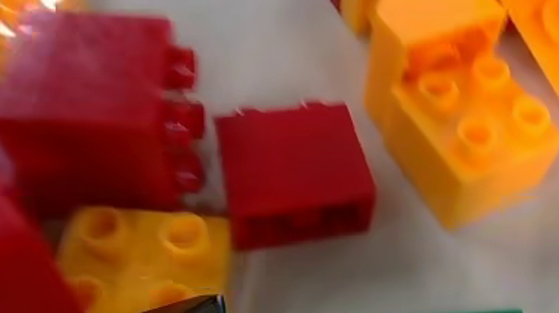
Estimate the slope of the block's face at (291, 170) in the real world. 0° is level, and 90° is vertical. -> 3 degrees
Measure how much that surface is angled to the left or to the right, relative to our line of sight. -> right by 1 degree
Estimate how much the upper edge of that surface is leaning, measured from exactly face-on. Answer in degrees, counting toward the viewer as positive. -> -34
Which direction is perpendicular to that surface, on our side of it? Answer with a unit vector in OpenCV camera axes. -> x=0.00, y=-0.58, z=-0.81
